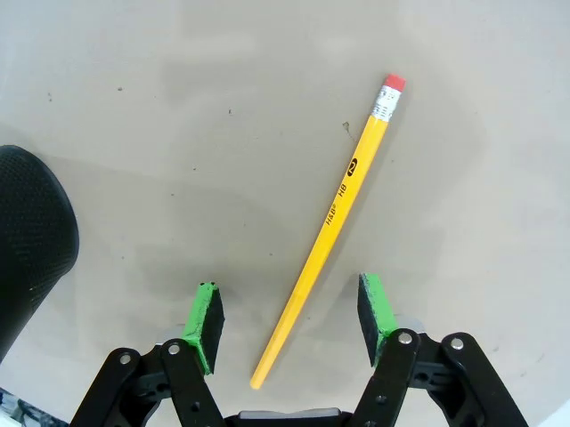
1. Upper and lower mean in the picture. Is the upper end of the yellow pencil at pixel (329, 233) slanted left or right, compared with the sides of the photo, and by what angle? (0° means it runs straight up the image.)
right by 25°
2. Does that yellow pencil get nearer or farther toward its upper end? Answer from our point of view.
nearer
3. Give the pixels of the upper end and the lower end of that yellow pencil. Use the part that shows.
(397, 75) and (252, 388)
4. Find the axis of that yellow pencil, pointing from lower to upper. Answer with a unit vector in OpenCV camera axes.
(0.32, -0.84, -0.43)
